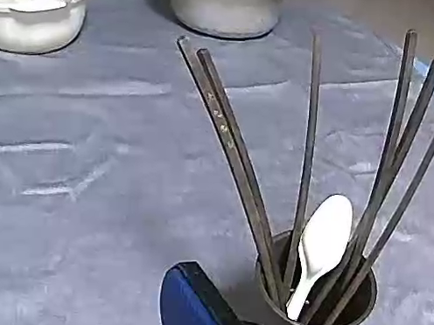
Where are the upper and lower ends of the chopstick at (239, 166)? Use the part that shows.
(188, 33) and (279, 303)
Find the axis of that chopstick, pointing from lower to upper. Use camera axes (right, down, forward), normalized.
[-0.34, -0.91, -0.23]
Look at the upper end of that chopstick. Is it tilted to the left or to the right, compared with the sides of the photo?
Left
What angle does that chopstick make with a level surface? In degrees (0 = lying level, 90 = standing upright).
53°
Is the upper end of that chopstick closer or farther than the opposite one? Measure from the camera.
Closer
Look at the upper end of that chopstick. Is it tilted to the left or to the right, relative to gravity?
Left
